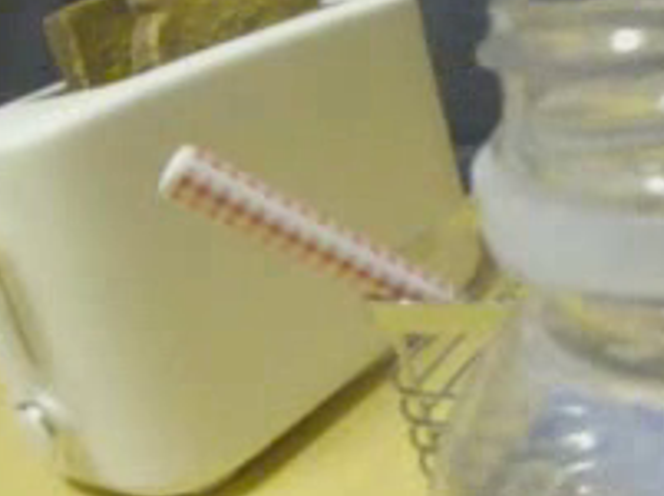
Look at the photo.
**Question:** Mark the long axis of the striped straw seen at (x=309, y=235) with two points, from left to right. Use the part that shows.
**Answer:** (x=167, y=162) and (x=453, y=307)

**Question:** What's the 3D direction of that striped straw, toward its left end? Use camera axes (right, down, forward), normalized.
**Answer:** (-0.86, -0.49, -0.14)

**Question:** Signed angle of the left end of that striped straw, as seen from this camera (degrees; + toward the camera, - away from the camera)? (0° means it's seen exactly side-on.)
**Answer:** 7

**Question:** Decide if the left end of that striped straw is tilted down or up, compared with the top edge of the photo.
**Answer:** Up

